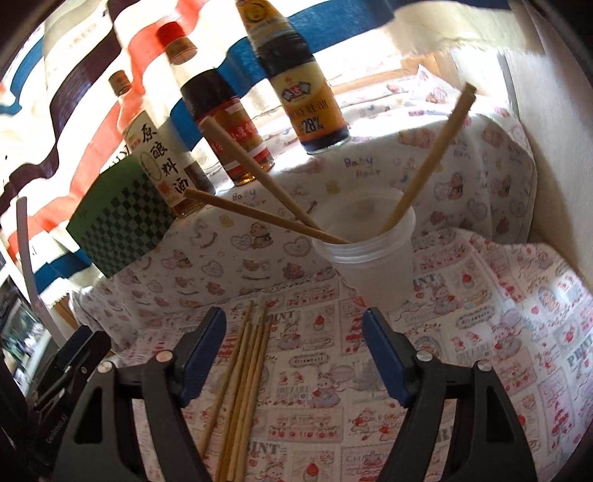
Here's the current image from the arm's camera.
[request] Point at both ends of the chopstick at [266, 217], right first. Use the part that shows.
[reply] [348, 244] and [184, 192]
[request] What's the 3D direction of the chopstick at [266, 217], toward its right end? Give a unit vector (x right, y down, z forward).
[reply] [0.85, 0.25, 0.47]
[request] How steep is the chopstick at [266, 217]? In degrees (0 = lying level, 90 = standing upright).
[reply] 51 degrees
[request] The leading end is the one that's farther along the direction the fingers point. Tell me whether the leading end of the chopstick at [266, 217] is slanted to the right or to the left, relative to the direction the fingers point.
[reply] right
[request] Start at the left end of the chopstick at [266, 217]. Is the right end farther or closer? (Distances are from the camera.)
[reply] farther
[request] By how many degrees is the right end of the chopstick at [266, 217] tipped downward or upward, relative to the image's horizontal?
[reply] down by 18 degrees
